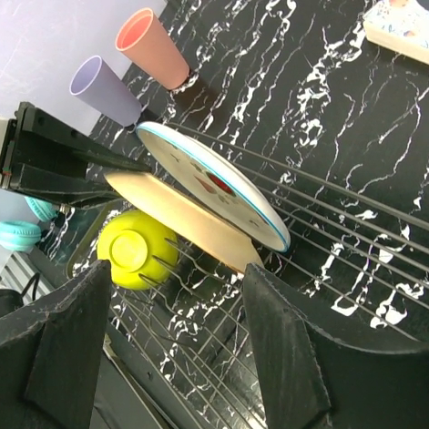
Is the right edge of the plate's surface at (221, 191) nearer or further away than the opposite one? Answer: Nearer.
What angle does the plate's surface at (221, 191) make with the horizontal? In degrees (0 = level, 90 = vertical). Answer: 80 degrees.
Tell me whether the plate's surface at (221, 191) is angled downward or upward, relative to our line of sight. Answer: Down.
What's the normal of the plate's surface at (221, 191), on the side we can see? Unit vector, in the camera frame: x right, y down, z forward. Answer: [-0.63, 0.75, -0.19]
